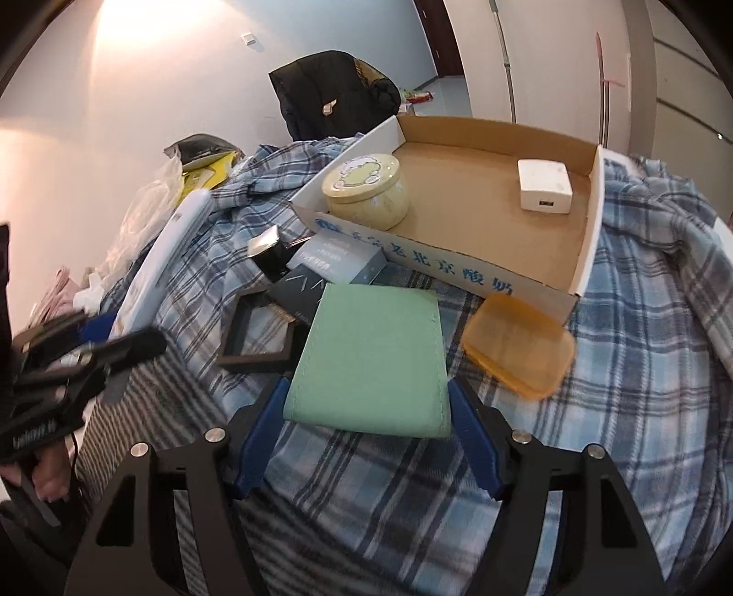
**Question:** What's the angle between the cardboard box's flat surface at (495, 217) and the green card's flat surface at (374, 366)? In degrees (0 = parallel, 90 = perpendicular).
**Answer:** 25 degrees

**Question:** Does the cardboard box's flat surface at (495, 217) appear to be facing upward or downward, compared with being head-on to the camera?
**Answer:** up

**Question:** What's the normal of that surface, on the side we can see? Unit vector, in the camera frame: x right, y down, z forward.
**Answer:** [-0.34, -0.52, -0.78]

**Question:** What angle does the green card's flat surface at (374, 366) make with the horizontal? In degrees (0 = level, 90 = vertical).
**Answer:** 23 degrees

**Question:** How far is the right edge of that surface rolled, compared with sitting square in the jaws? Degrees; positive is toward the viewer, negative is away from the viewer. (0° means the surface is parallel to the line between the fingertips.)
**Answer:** 0

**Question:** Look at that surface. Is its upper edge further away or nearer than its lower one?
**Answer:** further away

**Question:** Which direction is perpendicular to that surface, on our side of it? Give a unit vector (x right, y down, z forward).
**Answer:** [0.00, -0.76, -0.65]

